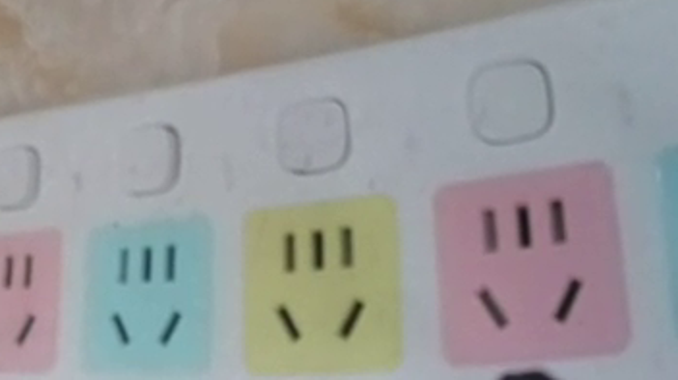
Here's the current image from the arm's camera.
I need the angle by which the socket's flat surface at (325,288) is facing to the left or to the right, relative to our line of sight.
To the left by 26°
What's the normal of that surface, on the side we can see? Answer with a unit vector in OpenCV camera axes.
x=-0.42, y=-0.18, z=-0.89
